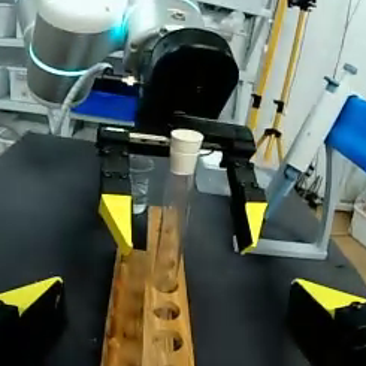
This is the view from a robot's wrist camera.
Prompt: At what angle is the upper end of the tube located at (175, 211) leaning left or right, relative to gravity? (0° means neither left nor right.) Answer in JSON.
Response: {"direction": "left", "degrees": 2}

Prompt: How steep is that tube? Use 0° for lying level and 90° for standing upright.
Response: 86°

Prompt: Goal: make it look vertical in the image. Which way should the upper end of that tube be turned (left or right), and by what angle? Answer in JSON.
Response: {"turn": "left", "degrees": 10}

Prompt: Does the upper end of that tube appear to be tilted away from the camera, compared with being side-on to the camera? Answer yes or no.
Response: no

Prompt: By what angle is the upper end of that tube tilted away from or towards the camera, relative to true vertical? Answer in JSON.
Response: {"direction": "towards", "degrees": 3}

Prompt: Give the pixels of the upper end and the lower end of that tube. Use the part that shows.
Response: (189, 129) and (162, 292)

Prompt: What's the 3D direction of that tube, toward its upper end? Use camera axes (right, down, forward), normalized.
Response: x=0.15, y=-0.88, z=-0.46

